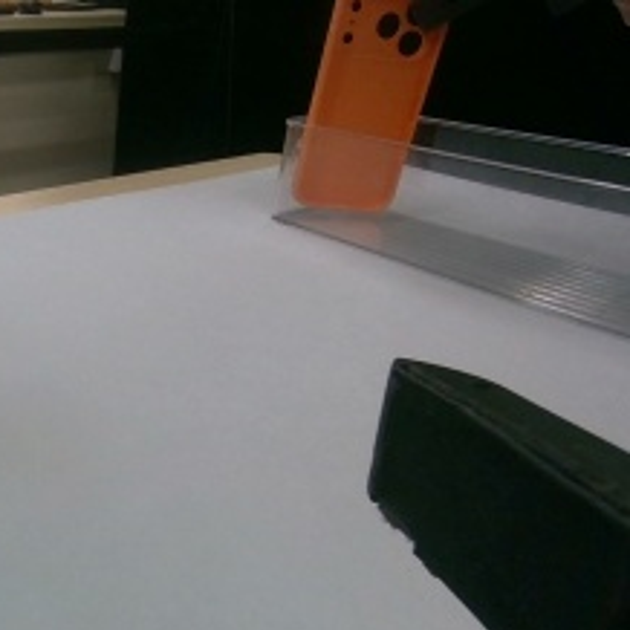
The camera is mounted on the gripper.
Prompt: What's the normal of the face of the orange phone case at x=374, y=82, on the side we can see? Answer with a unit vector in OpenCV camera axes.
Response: [0.13, 0.34, -0.93]

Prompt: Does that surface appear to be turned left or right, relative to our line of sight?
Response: right

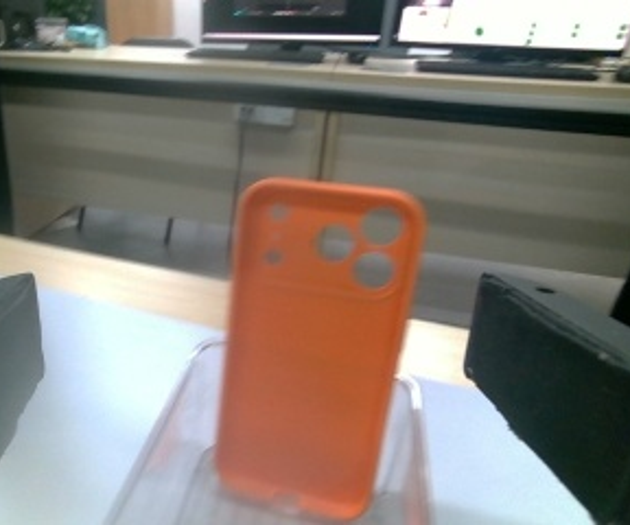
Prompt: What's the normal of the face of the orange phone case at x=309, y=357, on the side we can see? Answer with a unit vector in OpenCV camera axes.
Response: [-0.07, 0.20, -0.98]

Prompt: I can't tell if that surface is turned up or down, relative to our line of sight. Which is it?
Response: down

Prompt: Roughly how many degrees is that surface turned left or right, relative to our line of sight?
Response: left by 6 deg

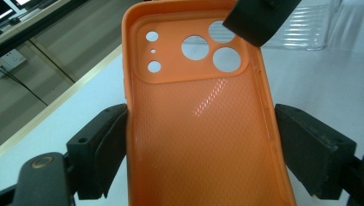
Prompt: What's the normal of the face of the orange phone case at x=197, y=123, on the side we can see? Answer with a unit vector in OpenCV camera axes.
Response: [0.00, -0.23, -0.97]

